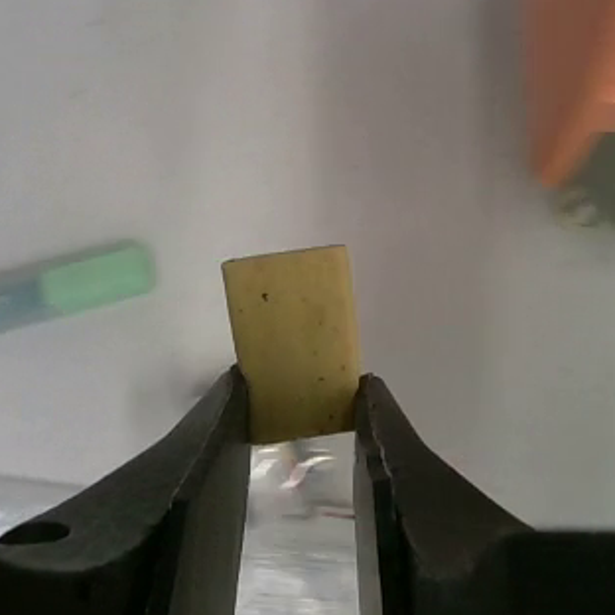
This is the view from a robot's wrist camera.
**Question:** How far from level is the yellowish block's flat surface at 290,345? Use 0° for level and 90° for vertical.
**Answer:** 11 deg.

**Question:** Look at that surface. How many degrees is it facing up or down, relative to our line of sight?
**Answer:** 7 deg down.

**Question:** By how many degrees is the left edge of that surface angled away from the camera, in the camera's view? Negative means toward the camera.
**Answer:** -3

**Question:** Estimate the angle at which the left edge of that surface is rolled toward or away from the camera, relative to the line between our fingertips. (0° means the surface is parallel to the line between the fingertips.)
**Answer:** 6 deg toward.

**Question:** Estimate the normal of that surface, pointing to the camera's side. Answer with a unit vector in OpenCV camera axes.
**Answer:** [0.07, 0.08, -0.99]

